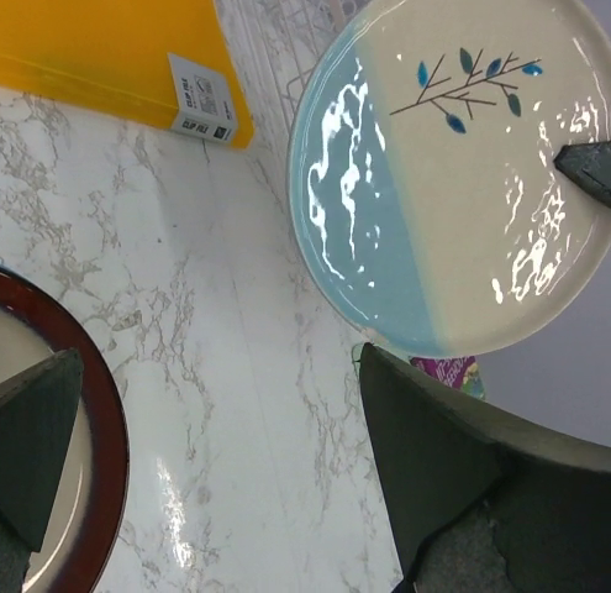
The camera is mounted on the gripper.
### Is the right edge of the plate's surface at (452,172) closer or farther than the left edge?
Farther

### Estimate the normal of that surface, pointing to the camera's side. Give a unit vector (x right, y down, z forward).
x=0.33, y=0.15, z=-0.93

